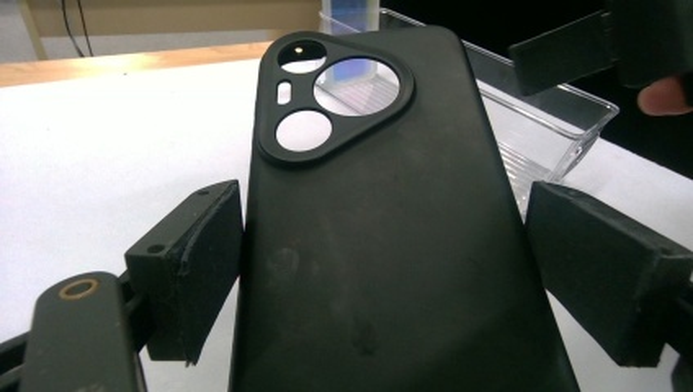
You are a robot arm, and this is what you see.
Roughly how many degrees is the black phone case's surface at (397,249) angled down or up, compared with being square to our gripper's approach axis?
44° up

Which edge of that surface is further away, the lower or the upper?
upper

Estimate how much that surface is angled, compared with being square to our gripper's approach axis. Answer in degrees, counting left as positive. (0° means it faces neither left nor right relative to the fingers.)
6

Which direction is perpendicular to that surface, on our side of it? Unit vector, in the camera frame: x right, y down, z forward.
[-0.08, -0.45, -0.89]

